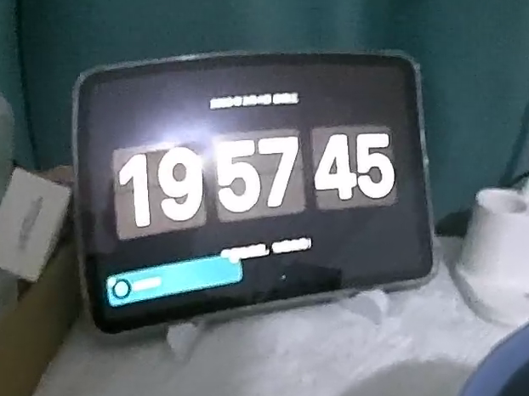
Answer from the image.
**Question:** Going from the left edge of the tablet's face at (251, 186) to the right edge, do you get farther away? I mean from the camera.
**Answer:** Yep.

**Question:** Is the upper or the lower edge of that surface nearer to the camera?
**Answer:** The lower edge.

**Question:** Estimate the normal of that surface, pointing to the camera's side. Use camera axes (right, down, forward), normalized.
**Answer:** x=0.17, y=-0.15, z=-0.97

